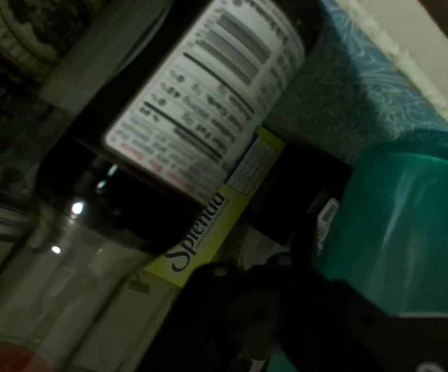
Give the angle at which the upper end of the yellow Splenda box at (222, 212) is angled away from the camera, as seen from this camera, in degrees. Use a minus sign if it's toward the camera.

-5

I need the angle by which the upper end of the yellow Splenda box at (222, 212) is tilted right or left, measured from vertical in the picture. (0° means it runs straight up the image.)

36 deg right

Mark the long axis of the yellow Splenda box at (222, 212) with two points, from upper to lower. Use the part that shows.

(277, 137) and (160, 296)

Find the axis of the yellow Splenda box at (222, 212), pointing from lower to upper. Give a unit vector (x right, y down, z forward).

(0.58, -0.81, -0.03)

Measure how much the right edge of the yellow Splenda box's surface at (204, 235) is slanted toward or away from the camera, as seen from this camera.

16 deg away

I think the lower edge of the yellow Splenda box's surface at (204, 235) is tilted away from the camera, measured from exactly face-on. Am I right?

yes

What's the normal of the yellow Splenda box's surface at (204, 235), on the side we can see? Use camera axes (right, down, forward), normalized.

(0.29, 0.27, -0.92)

